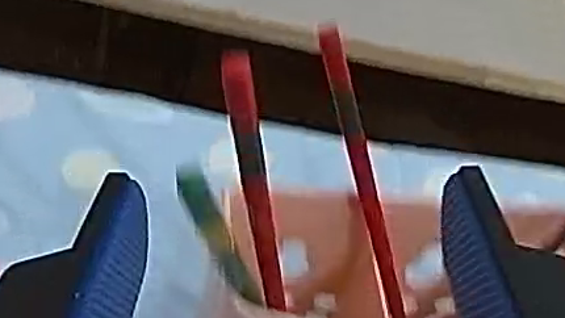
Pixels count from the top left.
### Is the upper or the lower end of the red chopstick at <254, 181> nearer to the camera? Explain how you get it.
Ends: lower <278, 311>; upper <232, 50>
Axis, upper to lower (right, down, forward): x=0.09, y=0.70, z=0.71
Result: the upper end

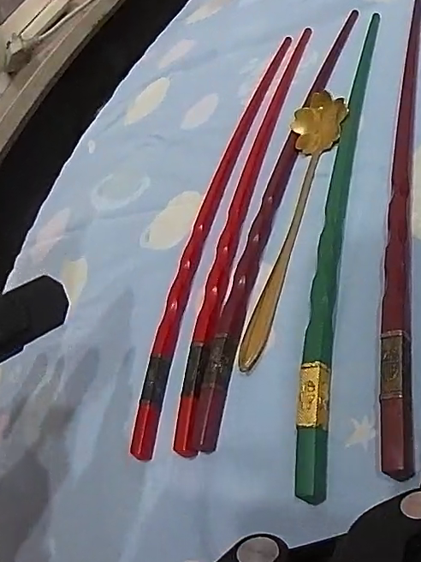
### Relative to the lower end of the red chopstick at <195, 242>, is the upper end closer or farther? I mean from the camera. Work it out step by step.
Ends: upper <288, 37>; lower <140, 459>
Axis, lower to upper (right, down, forward): x=0.28, y=-0.85, z=0.44
Result: farther

